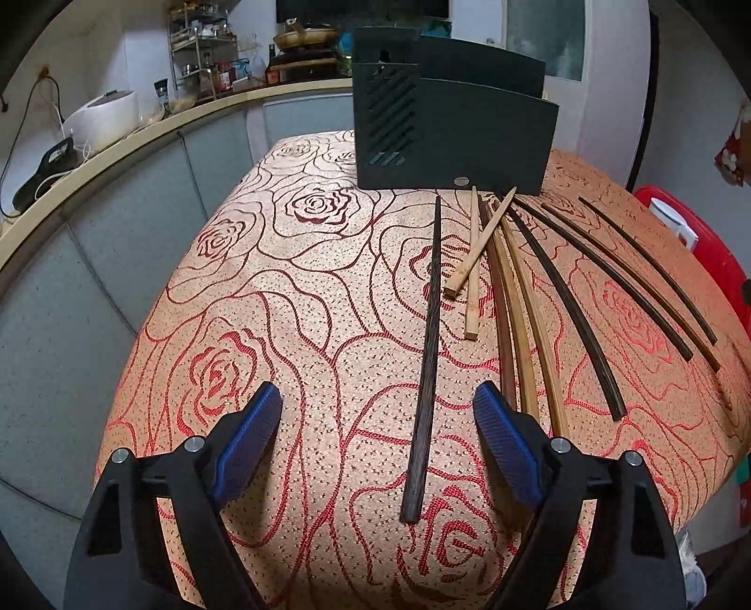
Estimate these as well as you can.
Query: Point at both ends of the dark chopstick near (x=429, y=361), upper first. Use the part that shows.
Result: (x=437, y=196) and (x=408, y=523)
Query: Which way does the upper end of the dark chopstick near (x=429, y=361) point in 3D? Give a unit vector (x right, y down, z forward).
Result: (0.18, -0.70, 0.69)
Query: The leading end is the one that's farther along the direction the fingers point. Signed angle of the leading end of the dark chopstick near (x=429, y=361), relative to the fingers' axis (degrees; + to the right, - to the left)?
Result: 13
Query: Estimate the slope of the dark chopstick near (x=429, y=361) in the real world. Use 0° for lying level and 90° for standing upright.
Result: 0°
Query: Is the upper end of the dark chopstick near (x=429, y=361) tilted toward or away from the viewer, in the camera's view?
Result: Away
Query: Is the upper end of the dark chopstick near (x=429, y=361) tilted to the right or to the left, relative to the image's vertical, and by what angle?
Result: 5° right
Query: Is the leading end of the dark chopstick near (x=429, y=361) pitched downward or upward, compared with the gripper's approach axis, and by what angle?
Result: 32° up
